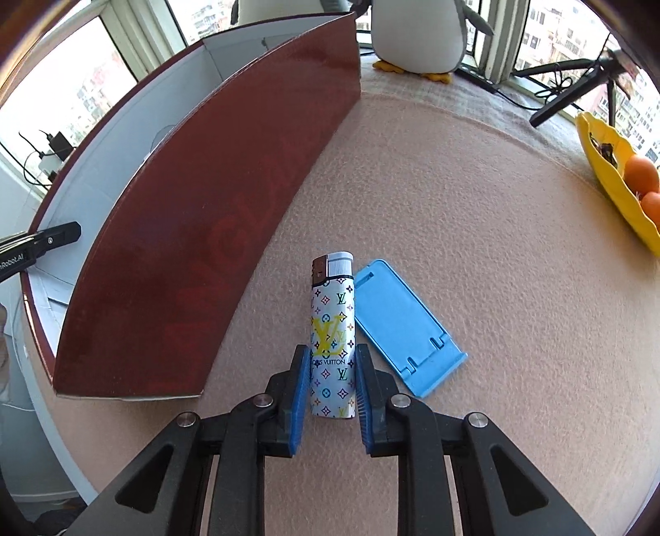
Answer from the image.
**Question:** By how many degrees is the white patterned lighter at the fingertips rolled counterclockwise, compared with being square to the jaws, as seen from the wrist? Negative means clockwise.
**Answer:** 0

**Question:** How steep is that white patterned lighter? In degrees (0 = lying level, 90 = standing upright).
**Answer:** 1 degree

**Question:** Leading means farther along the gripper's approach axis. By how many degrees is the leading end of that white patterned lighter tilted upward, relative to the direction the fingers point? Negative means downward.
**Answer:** 57

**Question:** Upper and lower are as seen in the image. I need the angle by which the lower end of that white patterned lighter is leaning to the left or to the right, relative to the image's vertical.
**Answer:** 0 degrees

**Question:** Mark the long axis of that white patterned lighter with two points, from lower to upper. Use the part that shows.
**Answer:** (332, 419) and (332, 251)

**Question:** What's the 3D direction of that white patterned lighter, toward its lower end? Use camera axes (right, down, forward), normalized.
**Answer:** x=-0.01, y=0.93, z=-0.37

